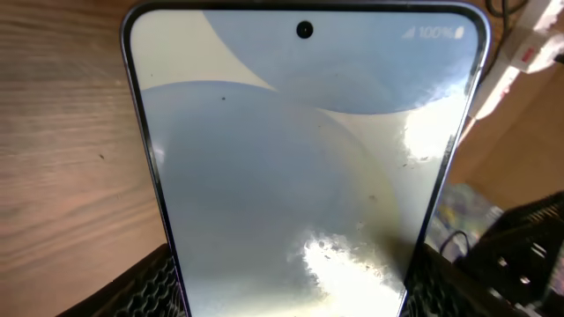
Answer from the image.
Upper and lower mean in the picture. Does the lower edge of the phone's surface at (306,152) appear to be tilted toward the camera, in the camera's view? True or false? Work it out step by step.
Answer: Normal (right, down, forward): (-0.01, 0.45, -0.89)
Result: false
